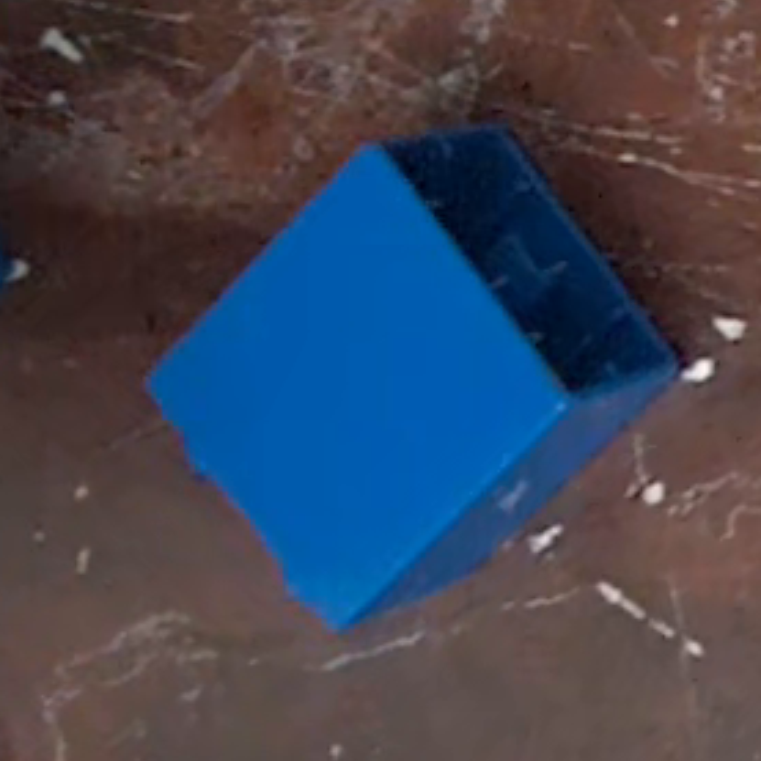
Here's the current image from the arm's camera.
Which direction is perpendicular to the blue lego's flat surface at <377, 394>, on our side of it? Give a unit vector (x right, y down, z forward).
x=-0.71, y=0.21, z=-0.67
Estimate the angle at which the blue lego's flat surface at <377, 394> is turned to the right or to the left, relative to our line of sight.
left by 47°
